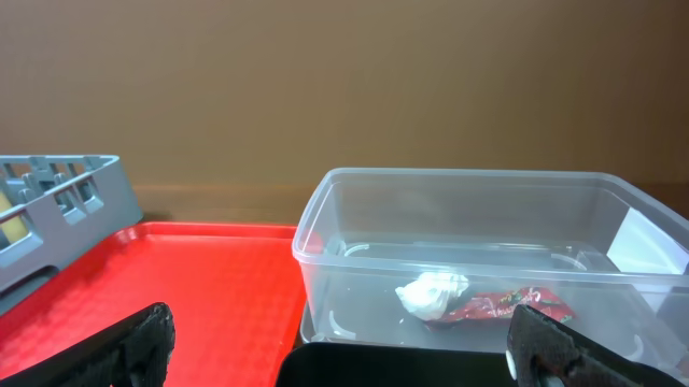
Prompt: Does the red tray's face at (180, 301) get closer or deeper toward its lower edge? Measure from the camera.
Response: Closer.

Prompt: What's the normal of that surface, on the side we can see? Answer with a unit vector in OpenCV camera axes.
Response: x=-0.04, y=-0.90, z=-0.43

